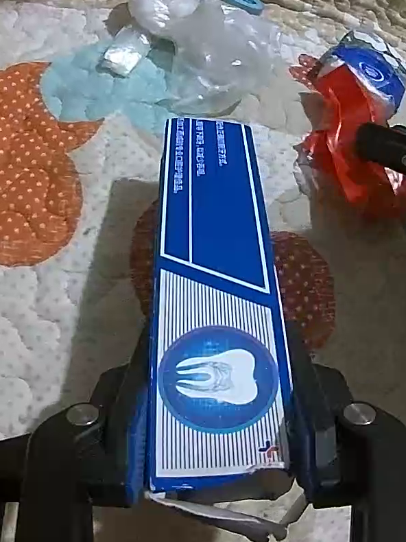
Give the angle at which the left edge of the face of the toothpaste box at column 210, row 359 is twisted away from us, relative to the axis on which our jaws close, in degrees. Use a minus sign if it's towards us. -3
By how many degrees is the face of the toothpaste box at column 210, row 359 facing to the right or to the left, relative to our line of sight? Right by 3°.
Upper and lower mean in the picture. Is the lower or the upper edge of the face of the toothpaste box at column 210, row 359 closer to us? Lower.
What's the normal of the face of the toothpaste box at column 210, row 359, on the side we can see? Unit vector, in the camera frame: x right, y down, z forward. [0.04, -0.63, -0.78]
